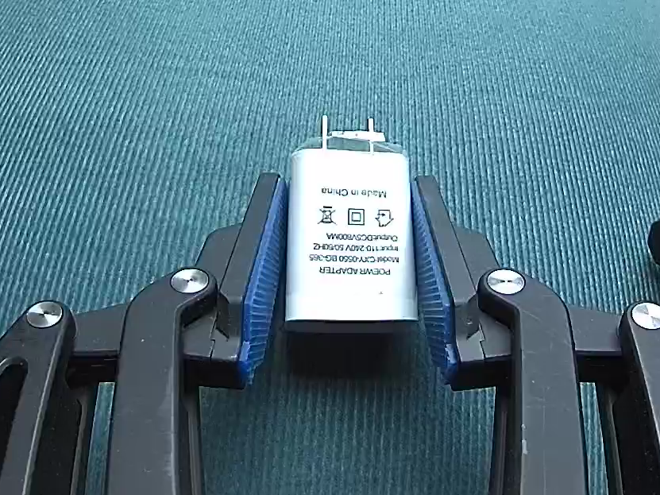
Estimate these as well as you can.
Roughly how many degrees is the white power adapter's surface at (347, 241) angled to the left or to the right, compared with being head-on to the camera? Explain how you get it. Normal (right, down, forward): [0.10, -0.27, -0.96]
Result: to the right by 8 degrees
